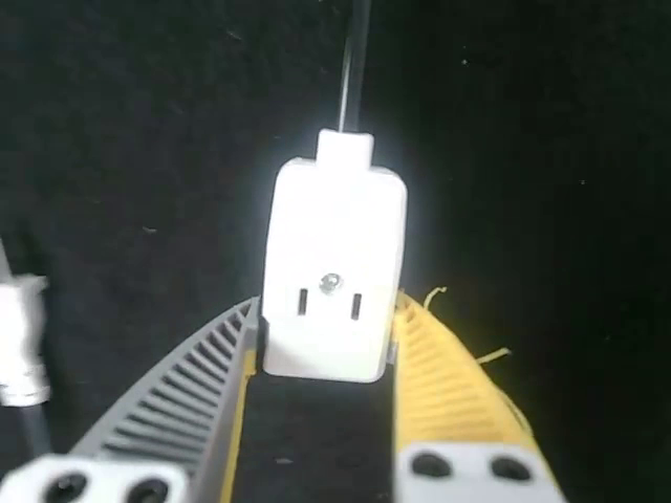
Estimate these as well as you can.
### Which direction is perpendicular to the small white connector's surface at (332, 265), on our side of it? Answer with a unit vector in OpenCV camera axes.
(0.04, 0.17, -0.98)

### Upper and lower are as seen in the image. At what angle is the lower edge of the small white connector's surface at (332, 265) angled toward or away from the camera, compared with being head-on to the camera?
11 degrees away

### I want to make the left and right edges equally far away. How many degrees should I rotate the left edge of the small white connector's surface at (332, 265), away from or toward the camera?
turn it 2 degrees away from the camera

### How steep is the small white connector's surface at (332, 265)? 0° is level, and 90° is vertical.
1 degree

